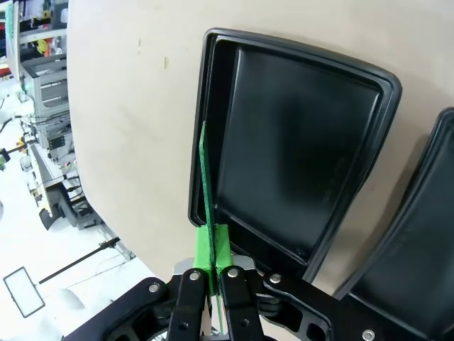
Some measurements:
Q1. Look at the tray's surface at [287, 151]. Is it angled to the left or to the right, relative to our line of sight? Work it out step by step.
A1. Normal (right, down, forward): [-0.63, 0.33, -0.70]
Result: left

